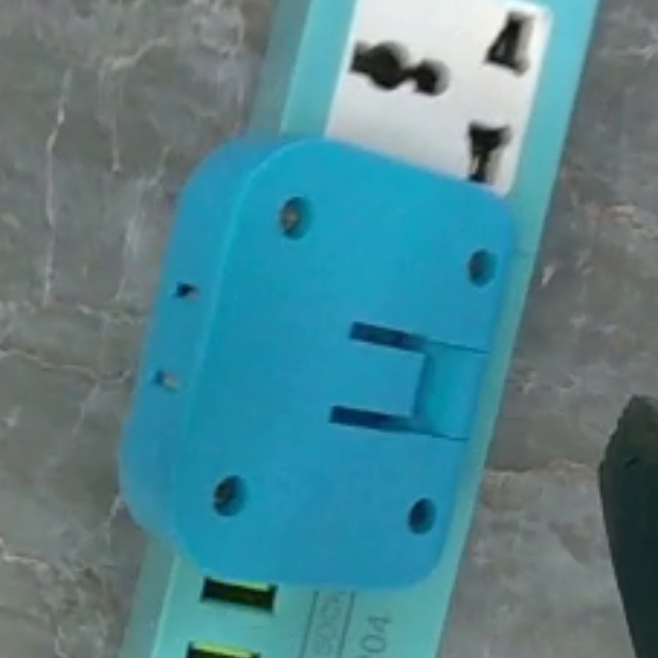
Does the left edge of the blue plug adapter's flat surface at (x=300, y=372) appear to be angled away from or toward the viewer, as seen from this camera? toward
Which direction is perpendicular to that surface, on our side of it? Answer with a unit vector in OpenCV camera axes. (0.53, 0.16, -0.83)
